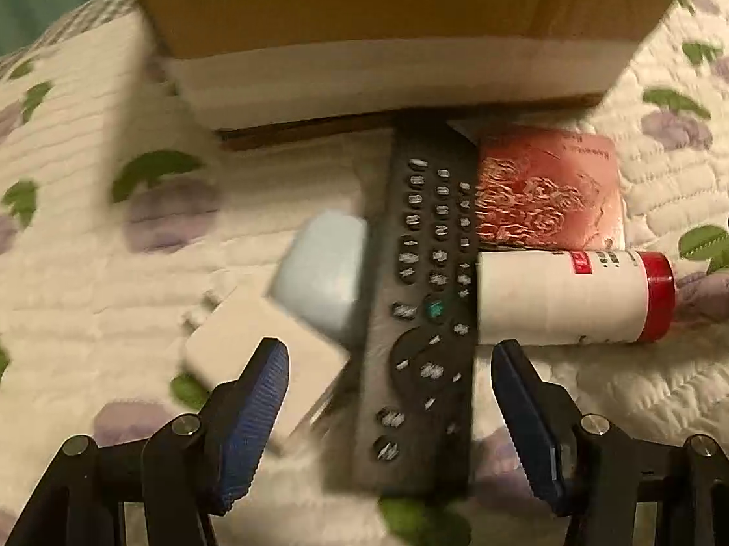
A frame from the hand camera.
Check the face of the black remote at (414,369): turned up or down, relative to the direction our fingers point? Up.
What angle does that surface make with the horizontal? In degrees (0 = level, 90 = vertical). 10 degrees.
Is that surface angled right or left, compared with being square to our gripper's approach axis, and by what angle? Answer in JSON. {"direction": "right", "degrees": 6}
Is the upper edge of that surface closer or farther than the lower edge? Farther.
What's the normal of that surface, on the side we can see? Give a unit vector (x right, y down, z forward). x=0.04, y=-0.37, z=-0.93
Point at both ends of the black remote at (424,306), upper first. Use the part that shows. (432,115) and (410,495)
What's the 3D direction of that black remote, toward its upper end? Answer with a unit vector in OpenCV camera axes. x=0.12, y=-0.91, z=0.40
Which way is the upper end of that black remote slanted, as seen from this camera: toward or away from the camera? Away.
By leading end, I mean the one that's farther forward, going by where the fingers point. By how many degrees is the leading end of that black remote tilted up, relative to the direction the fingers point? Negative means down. 46
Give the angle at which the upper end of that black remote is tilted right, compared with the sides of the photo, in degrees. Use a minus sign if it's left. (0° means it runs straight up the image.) 3
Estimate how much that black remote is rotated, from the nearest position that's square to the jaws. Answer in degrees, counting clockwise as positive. 7
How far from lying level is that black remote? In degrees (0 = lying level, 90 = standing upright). 2 degrees.
